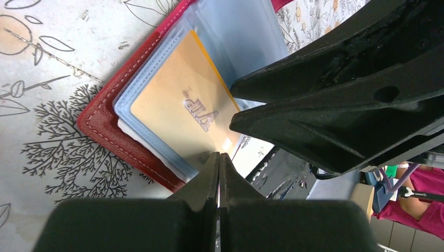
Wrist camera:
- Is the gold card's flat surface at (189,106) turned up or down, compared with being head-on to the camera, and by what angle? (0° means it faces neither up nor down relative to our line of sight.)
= 6 degrees down
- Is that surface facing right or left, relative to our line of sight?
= right
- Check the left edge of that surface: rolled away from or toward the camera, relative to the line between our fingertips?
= toward the camera
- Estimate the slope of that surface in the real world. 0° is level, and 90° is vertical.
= 2 degrees
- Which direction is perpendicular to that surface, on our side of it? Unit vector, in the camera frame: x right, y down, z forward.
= (0.77, 0.14, -0.62)
